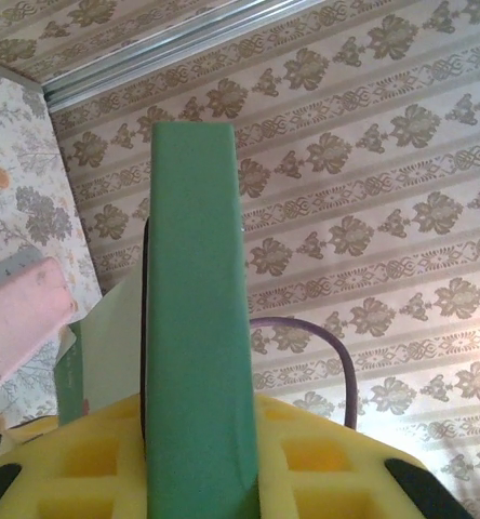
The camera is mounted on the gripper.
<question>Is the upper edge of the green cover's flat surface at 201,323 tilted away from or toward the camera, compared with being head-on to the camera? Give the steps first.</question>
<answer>Normal (right, down, forward): (0.15, -0.40, -0.90)
Result: Away</answer>
